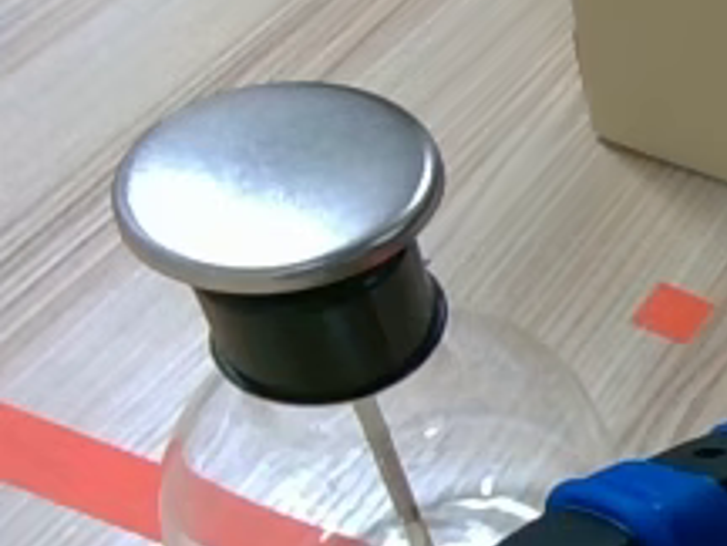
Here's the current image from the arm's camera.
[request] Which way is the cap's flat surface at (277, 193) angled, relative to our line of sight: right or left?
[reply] Left
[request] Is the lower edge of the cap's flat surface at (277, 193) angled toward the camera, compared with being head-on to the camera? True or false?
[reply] True
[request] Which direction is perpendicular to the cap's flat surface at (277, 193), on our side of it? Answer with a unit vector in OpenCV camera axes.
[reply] (-0.20, -0.67, -0.71)
